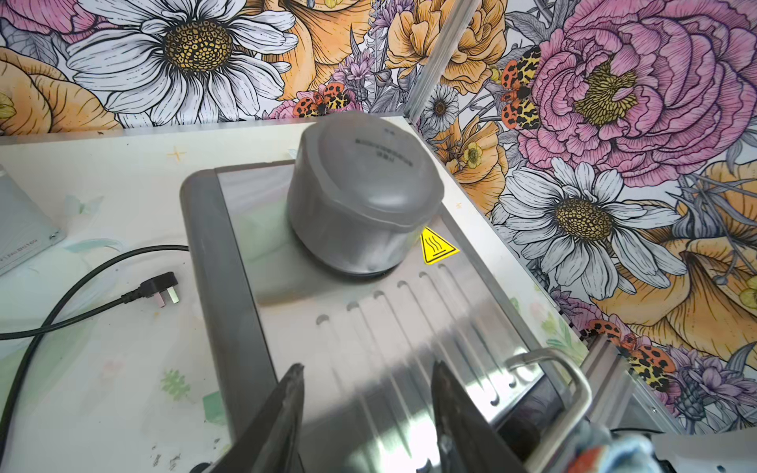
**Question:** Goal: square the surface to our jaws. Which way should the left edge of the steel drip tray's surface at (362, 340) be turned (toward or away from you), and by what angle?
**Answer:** turn it 19 deg away from me

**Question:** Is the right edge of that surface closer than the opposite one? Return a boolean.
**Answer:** false

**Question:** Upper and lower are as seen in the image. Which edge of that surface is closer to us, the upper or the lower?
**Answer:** the lower edge

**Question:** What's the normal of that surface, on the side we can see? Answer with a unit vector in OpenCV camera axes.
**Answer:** x=0.34, y=-0.56, z=-0.75

